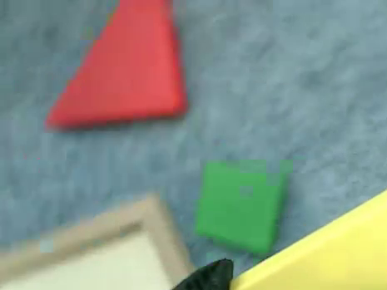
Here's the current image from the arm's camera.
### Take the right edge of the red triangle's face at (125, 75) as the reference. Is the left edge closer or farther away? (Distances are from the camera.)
Farther away.

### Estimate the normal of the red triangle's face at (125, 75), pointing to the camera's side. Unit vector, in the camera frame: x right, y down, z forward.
x=-0.42, y=-0.04, z=-0.91

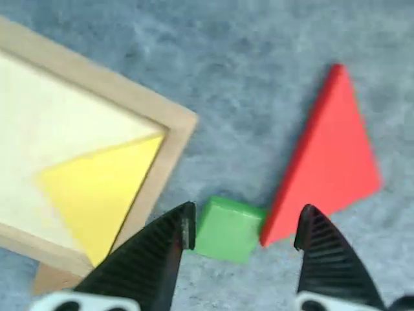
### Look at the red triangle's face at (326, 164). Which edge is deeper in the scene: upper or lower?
Lower.

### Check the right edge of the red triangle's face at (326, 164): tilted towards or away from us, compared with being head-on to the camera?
Away.

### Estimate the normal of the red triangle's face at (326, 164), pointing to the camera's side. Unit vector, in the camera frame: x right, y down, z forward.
x=0.08, y=0.41, z=-0.91

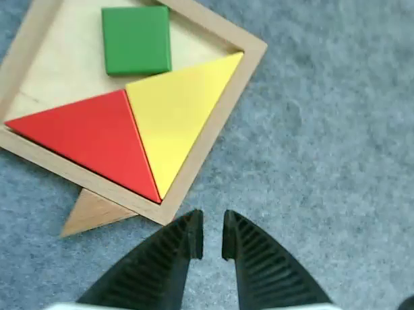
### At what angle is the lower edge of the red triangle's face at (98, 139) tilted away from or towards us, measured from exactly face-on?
Away by 2 degrees.

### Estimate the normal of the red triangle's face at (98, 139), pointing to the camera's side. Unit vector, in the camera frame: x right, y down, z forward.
x=0.02, y=0.08, z=-1.00

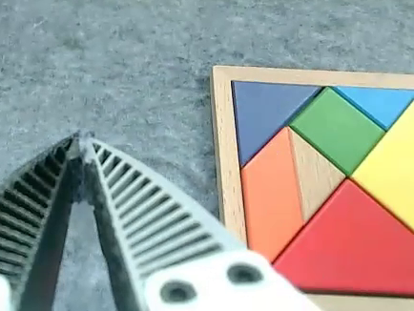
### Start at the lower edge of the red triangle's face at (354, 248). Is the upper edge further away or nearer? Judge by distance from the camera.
Further away.

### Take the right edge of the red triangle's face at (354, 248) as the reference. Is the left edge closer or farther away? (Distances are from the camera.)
Closer.

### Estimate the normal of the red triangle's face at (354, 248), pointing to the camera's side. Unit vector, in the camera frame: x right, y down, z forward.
x=0.20, y=-0.33, z=-0.92

